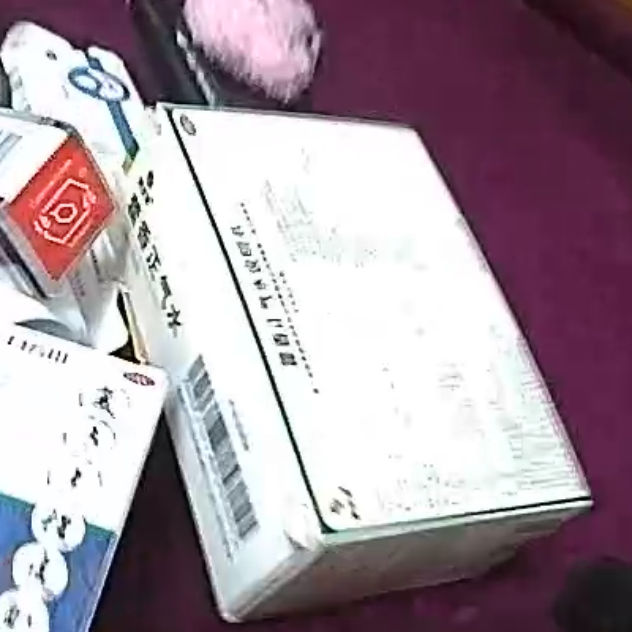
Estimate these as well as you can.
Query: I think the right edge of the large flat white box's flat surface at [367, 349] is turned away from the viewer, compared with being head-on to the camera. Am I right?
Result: yes
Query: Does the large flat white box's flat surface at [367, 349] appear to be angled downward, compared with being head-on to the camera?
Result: no
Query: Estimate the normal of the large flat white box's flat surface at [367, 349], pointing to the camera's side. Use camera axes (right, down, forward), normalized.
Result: [0.46, -0.57, -0.68]
